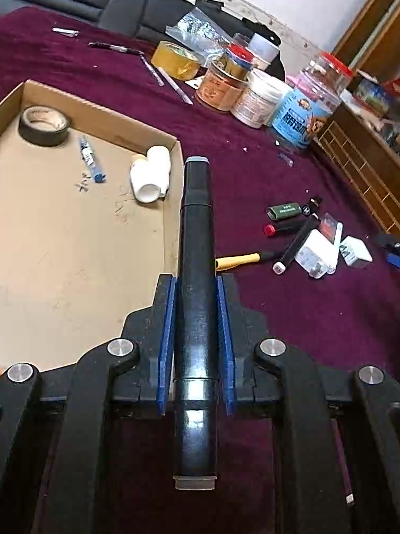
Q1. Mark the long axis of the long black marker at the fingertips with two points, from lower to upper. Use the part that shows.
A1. (195, 490) and (197, 156)

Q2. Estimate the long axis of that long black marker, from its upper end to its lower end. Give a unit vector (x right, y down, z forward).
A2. x=0.00, y=0.82, z=-0.58

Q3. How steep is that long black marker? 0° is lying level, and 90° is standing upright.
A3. 3 deg

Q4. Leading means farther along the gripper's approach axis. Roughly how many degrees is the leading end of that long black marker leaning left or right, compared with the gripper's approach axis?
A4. right by 1 deg

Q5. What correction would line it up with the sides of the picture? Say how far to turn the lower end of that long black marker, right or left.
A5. 0 deg

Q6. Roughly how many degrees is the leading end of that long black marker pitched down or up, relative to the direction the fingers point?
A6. up by 28 deg

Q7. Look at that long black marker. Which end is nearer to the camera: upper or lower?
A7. lower

